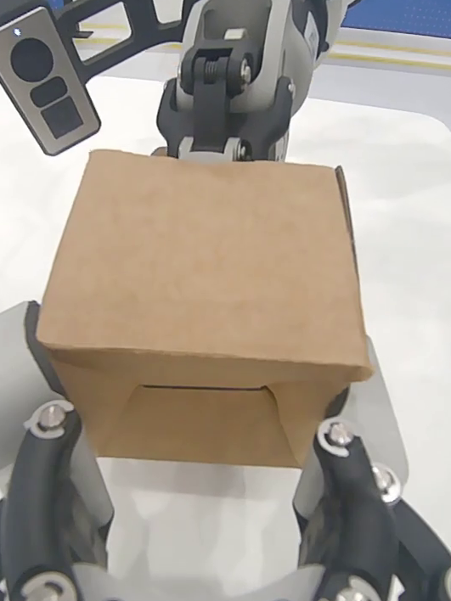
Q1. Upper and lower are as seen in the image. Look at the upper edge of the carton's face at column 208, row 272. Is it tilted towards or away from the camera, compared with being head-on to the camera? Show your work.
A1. Normal (right, down, forward): [0.08, -0.63, -0.77]
Result: Away

